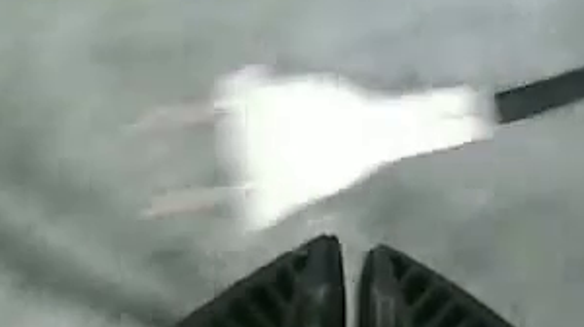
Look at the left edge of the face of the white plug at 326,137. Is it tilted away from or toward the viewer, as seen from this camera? toward the viewer
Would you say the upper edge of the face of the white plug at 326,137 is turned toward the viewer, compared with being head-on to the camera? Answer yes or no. yes
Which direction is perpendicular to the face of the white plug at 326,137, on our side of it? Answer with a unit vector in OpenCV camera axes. x=0.11, y=0.39, z=-0.92
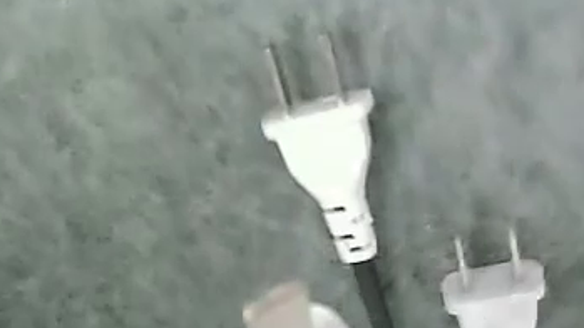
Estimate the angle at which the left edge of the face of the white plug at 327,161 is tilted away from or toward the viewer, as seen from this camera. 3° away from the viewer
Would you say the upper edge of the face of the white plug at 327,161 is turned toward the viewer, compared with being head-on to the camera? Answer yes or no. yes
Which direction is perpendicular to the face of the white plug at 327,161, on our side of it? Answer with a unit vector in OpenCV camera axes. x=-0.09, y=0.37, z=-0.93
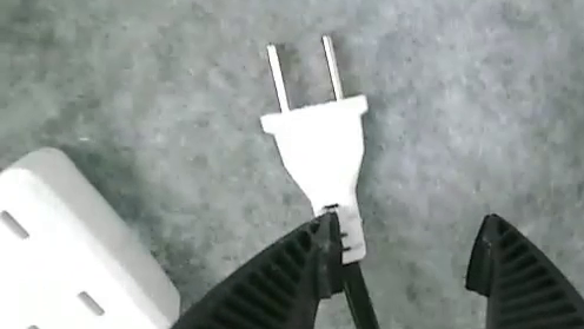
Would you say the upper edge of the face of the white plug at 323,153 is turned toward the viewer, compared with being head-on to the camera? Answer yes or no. yes
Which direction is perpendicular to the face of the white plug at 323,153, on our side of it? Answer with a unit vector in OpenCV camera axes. x=0.02, y=0.28, z=-0.96
